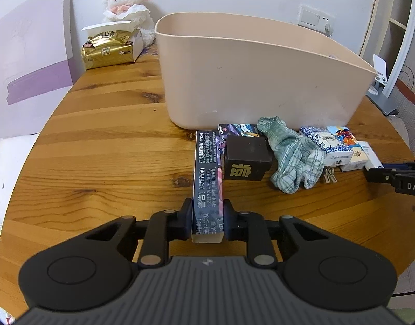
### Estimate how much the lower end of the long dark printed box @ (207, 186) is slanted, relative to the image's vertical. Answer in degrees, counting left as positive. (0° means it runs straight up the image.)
0

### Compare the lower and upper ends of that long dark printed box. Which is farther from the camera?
the upper end

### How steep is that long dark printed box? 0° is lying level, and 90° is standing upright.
9°

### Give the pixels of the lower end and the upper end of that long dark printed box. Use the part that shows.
(207, 243) and (207, 129)

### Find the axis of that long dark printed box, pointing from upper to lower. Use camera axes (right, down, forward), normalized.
x=0.00, y=0.67, z=-0.74

